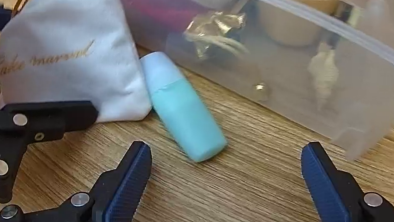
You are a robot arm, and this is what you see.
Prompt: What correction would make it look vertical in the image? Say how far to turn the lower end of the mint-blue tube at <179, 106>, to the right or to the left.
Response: Turn it to the left by 29 degrees.

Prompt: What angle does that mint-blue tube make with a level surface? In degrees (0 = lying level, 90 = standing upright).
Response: 8 degrees.

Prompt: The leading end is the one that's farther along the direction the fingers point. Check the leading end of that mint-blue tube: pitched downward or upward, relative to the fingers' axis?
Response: Upward.

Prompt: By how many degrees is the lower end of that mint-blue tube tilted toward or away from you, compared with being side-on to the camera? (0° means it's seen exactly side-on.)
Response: Toward me by 23 degrees.

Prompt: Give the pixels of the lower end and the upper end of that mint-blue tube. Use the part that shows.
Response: <209, 158> and <150, 53>

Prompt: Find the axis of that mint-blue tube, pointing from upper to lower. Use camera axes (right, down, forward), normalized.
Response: [0.48, 0.82, -0.32]

